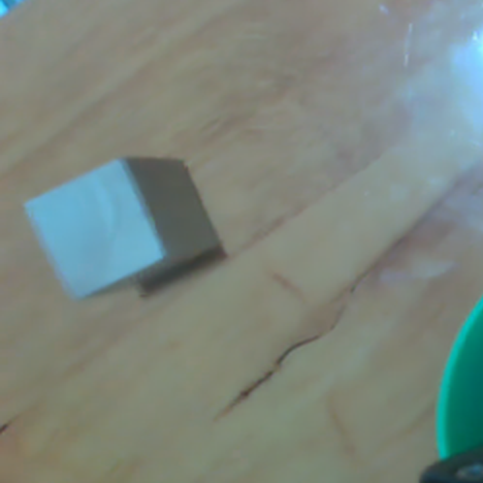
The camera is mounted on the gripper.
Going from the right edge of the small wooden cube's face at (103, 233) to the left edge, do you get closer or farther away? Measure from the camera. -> Farther away.
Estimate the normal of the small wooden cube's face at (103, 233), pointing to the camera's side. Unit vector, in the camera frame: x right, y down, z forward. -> [-0.40, 0.09, -0.91]
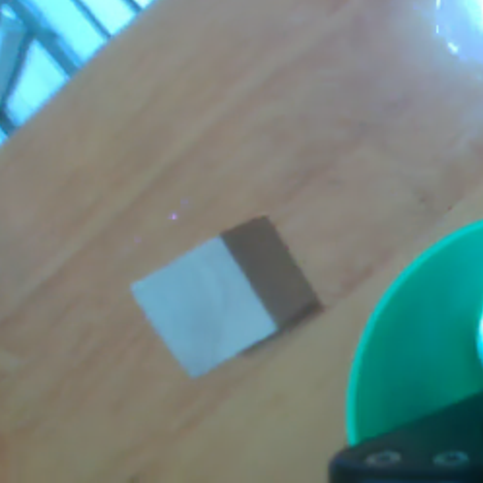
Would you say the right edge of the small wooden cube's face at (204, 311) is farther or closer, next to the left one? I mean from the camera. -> Closer.
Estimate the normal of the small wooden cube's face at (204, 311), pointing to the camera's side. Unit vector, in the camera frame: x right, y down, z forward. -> [-0.38, 0.22, -0.90]
